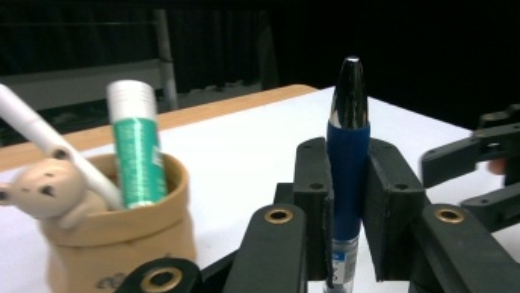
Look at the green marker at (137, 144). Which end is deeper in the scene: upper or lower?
The upper end

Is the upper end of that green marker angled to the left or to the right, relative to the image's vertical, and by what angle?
8° to the left

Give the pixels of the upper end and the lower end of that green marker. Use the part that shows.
(129, 80) and (146, 205)

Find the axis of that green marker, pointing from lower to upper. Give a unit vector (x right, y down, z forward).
x=-0.18, y=-0.93, z=0.30

